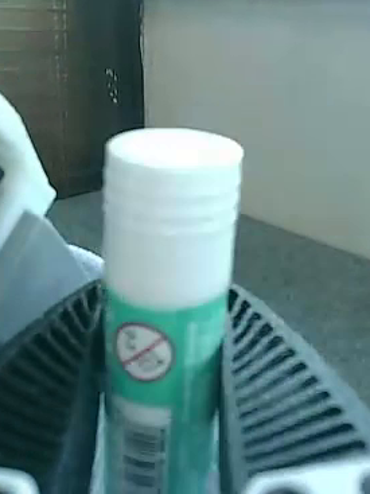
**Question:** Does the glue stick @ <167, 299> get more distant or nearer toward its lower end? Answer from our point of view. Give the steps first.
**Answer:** Ends: lower <157, 493>; upper <175, 129>
Axis, upper to lower (right, down, forward): x=-0.05, y=0.92, z=0.38
Result: more distant

